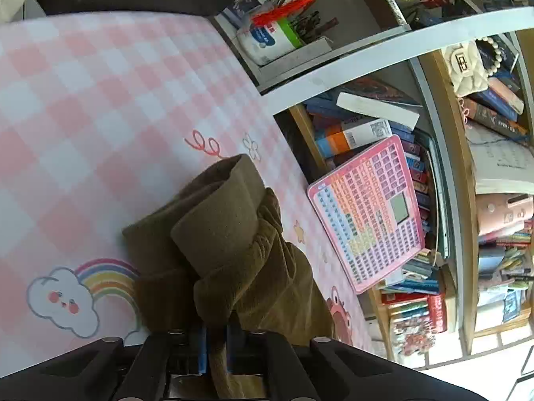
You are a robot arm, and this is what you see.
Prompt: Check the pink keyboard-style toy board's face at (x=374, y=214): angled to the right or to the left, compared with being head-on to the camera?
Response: Right

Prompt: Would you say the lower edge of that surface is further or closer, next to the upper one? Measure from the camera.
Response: Further

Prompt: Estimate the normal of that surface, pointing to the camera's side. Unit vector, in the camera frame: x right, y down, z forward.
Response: (0.26, 0.38, -0.89)

